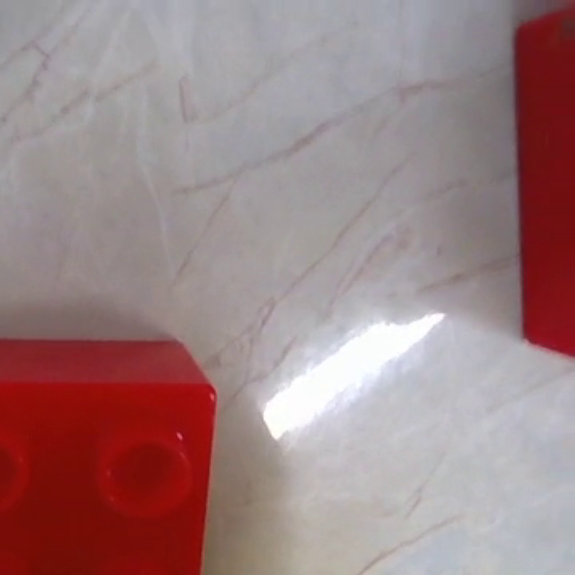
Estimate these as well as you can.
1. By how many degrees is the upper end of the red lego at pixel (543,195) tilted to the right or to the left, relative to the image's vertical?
4° left.
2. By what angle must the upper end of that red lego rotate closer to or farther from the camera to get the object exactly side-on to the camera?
Turn it 5° farther from the camera.
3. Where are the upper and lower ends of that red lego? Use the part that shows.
(532,20) and (554,356)
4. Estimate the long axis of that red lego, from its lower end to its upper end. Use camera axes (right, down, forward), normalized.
(-0.18, -0.97, -0.15)
